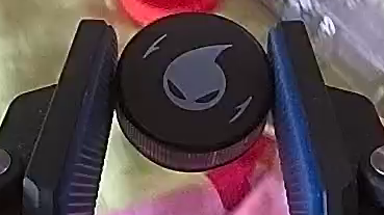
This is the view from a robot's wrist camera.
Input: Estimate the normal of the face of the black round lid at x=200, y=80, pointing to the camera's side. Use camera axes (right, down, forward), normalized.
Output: x=0.08, y=-0.23, z=-0.97
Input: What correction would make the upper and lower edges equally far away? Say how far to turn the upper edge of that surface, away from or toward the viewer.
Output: Turn it 16 degrees toward the viewer.
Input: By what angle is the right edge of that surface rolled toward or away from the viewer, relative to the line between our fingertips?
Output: 4 degrees away.
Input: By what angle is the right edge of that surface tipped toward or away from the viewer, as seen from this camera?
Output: 5 degrees away.
